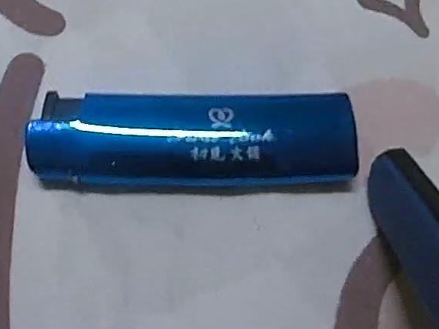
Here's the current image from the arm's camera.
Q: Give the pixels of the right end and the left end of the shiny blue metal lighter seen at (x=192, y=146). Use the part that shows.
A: (x=359, y=142) and (x=24, y=138)
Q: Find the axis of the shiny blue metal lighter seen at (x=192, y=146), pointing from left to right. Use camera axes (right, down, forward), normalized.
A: (1.00, 0.00, 0.08)
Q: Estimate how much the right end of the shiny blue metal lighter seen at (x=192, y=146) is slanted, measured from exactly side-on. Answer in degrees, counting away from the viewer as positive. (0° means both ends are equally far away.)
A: 1
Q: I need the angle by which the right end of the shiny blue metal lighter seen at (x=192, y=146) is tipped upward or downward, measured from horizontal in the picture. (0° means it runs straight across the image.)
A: Down by 1 deg
